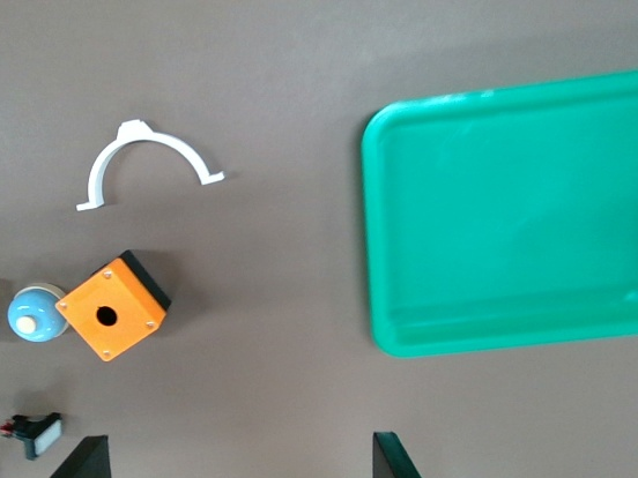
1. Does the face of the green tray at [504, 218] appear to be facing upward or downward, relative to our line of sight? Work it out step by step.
Normal (right, down, forward): [0.08, 0.25, -0.96]
Result: Down
